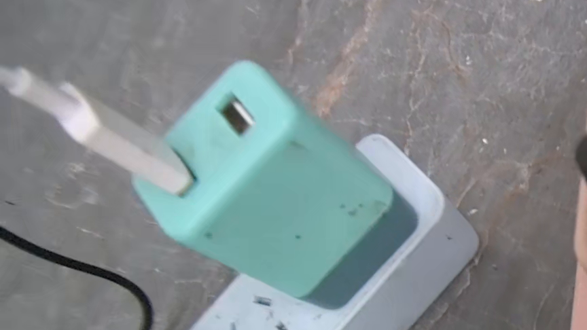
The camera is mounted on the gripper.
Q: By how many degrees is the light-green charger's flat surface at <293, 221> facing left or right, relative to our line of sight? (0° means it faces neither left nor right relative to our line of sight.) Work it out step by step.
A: Normal (right, down, forward): (0.34, 0.45, -0.82)
Result: right by 24°
